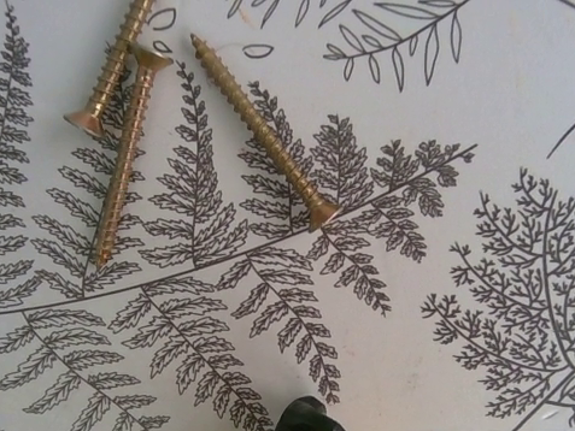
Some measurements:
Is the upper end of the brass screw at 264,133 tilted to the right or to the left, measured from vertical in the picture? left
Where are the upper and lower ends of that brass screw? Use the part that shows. 191,35 and 329,221
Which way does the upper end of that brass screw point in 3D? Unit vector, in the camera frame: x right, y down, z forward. (-0.60, -0.80, 0.01)
